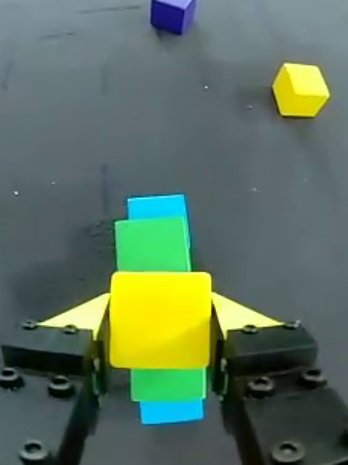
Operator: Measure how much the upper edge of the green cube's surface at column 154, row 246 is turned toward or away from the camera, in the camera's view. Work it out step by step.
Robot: Normal (right, down, forward): x=0.08, y=-0.23, z=-0.97
Result: away from the camera by 11°
